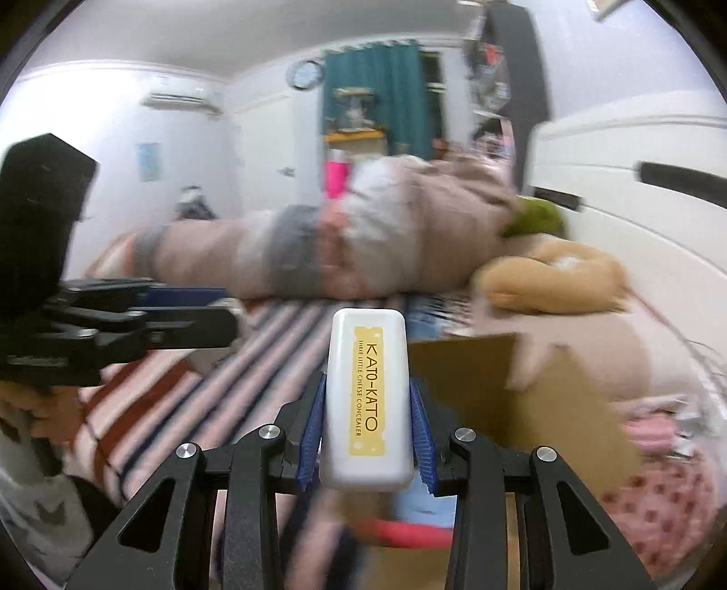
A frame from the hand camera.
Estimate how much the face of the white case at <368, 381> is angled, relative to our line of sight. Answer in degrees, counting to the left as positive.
0

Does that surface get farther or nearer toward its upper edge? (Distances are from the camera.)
Farther

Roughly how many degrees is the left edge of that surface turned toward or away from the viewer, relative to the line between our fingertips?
Away by 1°

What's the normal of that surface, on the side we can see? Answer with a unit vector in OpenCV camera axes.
x=-0.01, y=-0.67, z=-0.74

